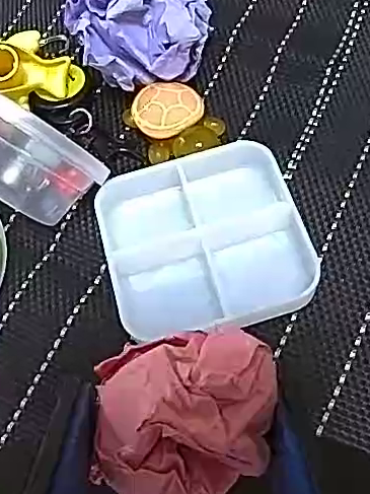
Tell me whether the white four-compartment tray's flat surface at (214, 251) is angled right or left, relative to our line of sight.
left
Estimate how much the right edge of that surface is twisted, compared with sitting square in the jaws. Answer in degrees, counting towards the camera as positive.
12
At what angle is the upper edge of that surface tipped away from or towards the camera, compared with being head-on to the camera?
27° away
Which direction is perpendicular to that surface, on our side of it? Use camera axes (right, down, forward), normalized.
x=-0.19, y=-0.46, z=-0.87
